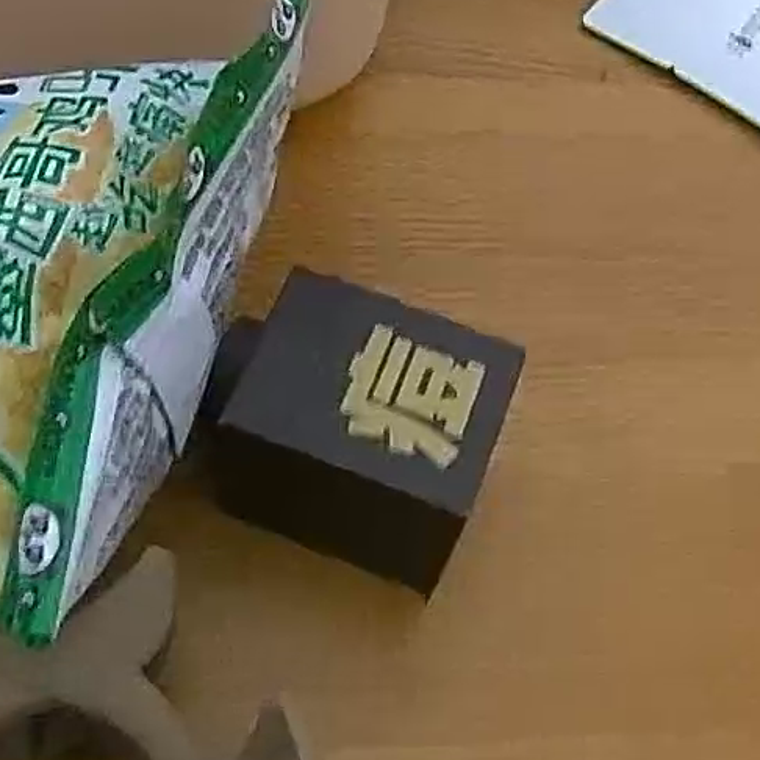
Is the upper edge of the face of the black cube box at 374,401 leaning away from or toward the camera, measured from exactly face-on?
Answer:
Away from the camera
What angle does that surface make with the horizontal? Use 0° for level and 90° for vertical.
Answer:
0°
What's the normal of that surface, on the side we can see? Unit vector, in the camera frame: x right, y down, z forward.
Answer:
[0.11, -0.52, -0.85]
